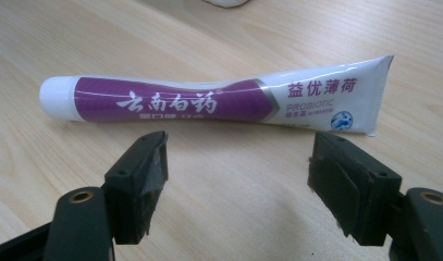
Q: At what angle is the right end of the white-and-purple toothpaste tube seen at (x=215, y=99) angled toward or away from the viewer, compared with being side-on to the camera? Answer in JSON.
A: {"direction": "toward", "degrees": 3}
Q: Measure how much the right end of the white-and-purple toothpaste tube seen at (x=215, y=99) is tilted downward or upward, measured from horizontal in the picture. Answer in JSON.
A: {"direction": "none", "degrees": 0}
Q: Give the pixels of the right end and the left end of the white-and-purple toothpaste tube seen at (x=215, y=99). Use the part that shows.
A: (x=388, y=99) and (x=40, y=100)
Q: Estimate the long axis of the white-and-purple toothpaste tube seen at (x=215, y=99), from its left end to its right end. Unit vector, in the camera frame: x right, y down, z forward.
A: [1.00, 0.00, -0.01]
